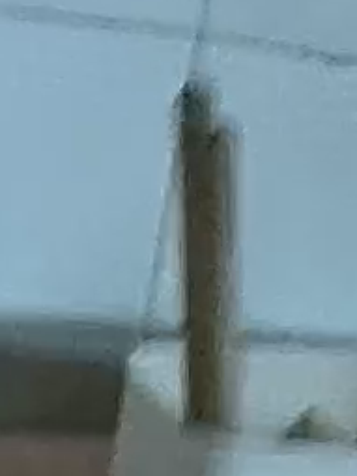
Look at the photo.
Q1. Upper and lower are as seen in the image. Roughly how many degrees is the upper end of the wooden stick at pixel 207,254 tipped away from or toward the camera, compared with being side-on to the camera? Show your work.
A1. Ends: upper 205,81; lower 208,428
Axis, lower to upper (right, down, forward): (-0.02, -0.76, -0.65)
Result: 43° toward.

